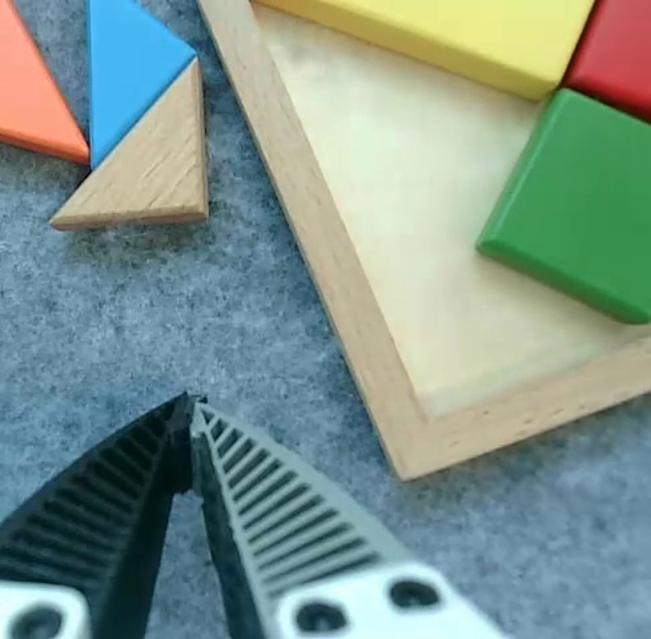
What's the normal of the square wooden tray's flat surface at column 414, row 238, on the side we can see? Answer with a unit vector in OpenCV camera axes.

[0.06, -0.06, -1.00]

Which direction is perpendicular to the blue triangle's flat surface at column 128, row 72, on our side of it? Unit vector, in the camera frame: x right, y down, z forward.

[0.07, -0.06, -1.00]

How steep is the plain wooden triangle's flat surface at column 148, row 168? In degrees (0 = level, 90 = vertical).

4°

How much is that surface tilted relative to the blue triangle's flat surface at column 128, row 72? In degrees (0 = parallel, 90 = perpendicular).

4°

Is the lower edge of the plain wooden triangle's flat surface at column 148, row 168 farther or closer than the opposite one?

closer

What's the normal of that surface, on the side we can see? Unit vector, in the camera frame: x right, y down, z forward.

[0.04, -0.12, -0.99]

